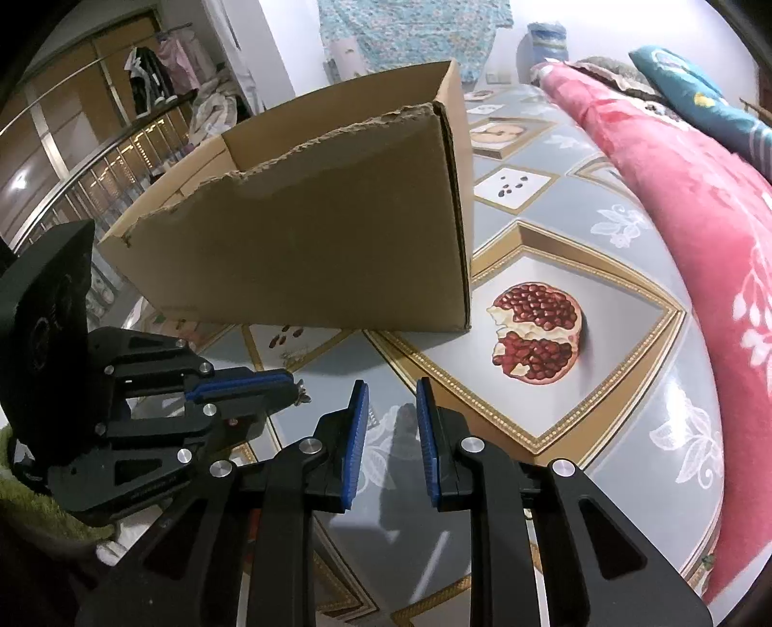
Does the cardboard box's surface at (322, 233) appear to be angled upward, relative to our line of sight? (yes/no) No
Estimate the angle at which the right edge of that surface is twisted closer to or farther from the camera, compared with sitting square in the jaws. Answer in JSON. {"direction": "closer", "degrees": 11}
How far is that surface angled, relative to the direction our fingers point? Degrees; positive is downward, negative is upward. 41
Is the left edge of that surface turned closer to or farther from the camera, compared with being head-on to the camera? Farther
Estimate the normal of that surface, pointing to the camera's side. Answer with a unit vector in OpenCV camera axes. x=-0.20, y=0.81, z=-0.55
